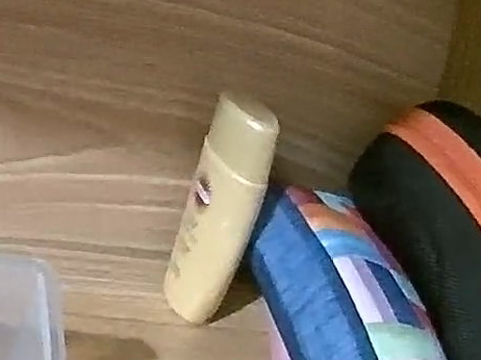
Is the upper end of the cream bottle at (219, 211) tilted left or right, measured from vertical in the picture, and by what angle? right by 18°
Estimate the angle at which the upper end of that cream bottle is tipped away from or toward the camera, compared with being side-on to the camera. toward the camera by 28°
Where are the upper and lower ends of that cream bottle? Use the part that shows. (250, 99) and (180, 319)
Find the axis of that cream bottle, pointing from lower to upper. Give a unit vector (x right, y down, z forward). (0.32, -0.86, -0.40)
